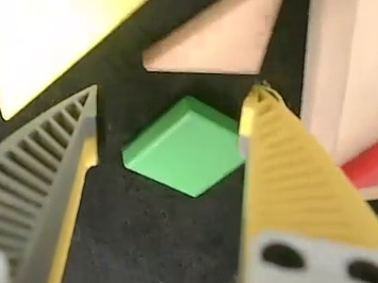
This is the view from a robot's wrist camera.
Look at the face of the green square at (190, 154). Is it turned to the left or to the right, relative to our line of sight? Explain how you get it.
Normal (right, down, forward): [0.16, 0.78, -0.60]
Result: To the right.
